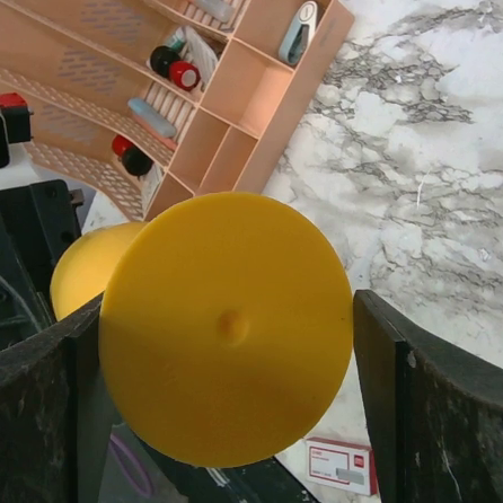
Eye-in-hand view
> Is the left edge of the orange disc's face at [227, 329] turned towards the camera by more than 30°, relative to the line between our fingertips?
No
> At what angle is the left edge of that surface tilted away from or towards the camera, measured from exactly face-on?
Towards by 10°
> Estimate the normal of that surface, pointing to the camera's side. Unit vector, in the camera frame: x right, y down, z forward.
[0.22, -0.03, -0.98]
